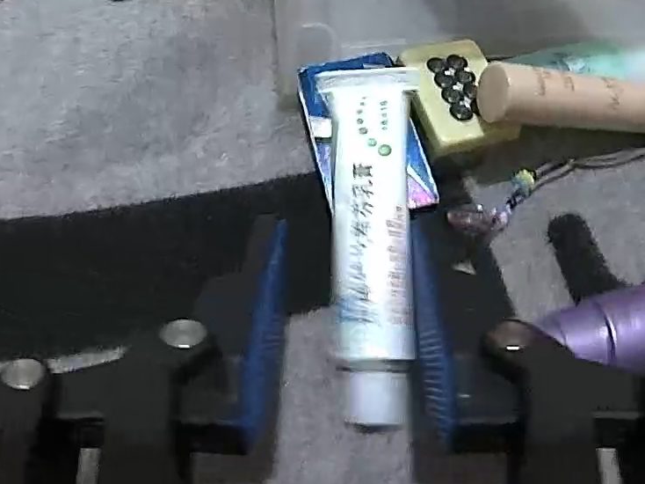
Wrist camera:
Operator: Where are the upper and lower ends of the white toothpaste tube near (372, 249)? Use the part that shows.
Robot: (365, 68) and (377, 429)
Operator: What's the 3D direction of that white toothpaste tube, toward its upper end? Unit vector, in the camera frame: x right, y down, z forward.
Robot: (0.00, -0.98, 0.19)
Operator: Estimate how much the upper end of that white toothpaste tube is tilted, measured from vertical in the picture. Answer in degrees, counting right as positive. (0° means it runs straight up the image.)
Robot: -2
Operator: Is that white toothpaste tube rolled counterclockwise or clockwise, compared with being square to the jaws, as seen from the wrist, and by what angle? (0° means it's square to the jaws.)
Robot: counterclockwise by 2°
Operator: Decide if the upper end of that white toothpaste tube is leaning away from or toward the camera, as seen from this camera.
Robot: away from the camera
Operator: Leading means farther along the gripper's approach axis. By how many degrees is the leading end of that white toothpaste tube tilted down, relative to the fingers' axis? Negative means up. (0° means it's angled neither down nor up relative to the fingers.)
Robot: -48
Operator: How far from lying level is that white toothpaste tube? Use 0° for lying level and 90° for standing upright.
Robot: 13°
